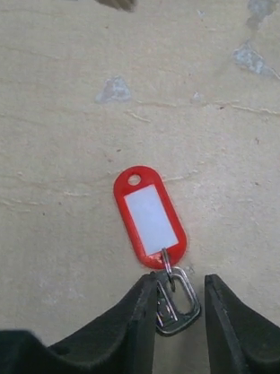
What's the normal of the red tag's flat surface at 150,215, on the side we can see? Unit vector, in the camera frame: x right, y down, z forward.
[-0.17, -0.44, -0.88]
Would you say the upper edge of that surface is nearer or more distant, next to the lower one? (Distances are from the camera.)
More distant.
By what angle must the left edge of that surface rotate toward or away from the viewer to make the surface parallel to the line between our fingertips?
Turn it toward the viewer by 4°.
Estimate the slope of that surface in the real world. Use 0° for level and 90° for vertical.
2°.
